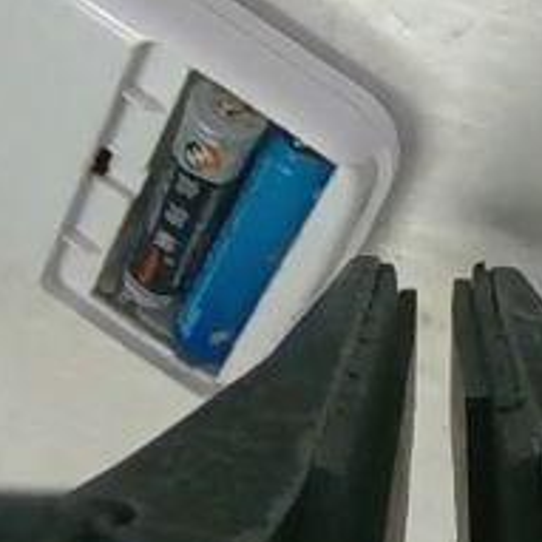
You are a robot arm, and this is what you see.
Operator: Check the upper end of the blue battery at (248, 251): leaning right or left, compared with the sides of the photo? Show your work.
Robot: Ends: upper (302, 143); lower (192, 362)
Result: right
